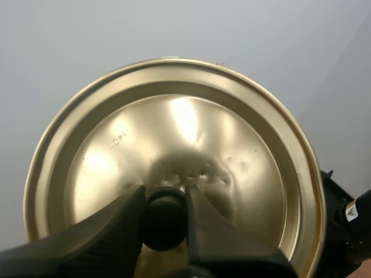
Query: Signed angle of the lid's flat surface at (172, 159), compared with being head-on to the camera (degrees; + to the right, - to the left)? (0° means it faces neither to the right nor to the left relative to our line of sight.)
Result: -6
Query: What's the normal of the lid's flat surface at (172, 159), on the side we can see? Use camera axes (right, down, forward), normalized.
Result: (-0.05, 0.02, -1.00)
